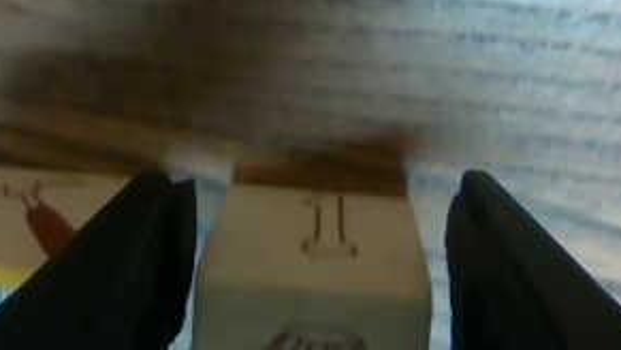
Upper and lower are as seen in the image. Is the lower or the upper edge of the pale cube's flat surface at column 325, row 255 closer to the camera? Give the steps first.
Normal (right, down, forward): x=0.08, y=-0.91, z=-0.42
Result: The lower edge
